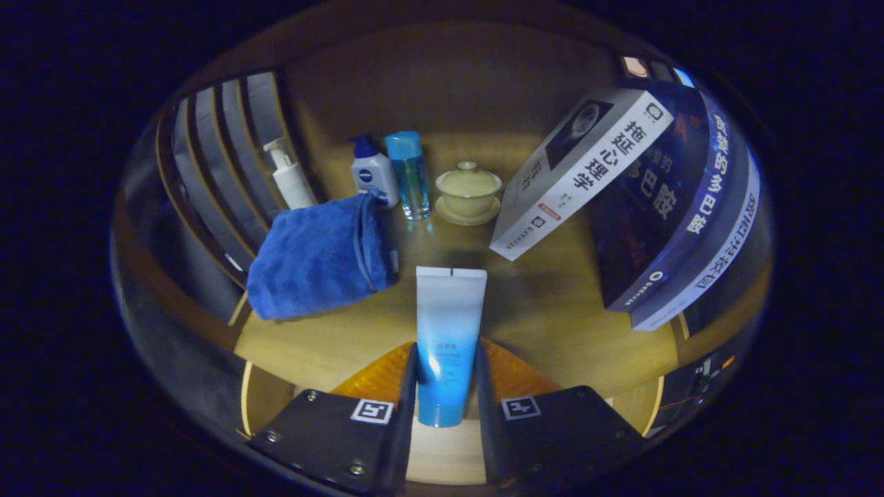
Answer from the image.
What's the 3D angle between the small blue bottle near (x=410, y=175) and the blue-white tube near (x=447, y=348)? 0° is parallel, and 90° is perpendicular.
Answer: 57°.
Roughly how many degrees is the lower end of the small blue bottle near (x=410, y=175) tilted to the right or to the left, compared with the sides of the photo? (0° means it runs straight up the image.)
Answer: Right by 13°.
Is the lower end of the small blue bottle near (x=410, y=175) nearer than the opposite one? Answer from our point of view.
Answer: No.
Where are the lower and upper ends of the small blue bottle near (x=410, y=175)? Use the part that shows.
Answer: (x=420, y=220) and (x=400, y=132)
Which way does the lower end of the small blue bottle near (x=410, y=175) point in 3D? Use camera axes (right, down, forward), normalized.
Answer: (0.09, 0.65, 0.75)
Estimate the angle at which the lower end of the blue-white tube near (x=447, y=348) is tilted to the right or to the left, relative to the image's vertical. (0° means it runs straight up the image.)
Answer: Left by 5°.
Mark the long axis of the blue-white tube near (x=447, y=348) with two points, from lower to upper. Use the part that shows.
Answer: (x=440, y=427) and (x=453, y=268)
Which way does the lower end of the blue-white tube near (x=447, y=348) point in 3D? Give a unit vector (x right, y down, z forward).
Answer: (-0.07, 0.99, -0.12)
